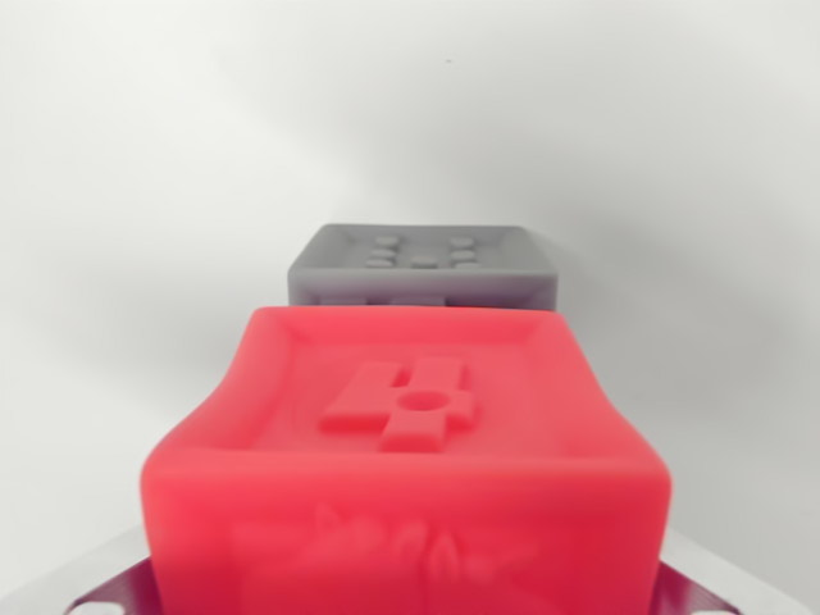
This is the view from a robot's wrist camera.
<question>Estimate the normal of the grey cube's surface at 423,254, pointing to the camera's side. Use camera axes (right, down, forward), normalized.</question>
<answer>(0.03, -0.95, -0.31)</answer>
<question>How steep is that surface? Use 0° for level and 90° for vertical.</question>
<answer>88 deg.</answer>
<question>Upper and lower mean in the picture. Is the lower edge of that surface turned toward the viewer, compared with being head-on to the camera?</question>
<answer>Yes.</answer>
